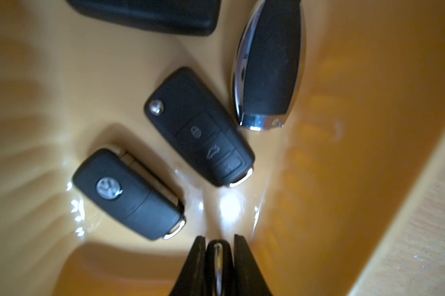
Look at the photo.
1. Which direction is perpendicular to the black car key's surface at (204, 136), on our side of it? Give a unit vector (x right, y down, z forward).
[0.09, 0.37, -0.92]
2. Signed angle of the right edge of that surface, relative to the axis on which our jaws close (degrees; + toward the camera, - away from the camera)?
-3
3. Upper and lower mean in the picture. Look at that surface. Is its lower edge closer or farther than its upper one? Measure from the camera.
Farther.
